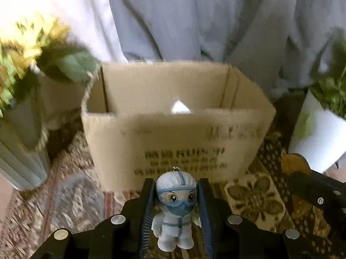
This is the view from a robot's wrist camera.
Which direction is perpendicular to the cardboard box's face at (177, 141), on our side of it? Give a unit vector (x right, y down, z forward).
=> [0.16, 0.66, -0.73]
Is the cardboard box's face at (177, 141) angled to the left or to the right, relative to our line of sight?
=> Right
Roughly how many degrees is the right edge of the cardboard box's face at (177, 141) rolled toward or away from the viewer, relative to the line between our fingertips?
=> 9° away
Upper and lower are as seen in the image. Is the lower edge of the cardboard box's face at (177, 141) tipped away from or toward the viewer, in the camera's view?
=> Away
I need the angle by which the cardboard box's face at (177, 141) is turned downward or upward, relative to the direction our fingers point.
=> 28° down
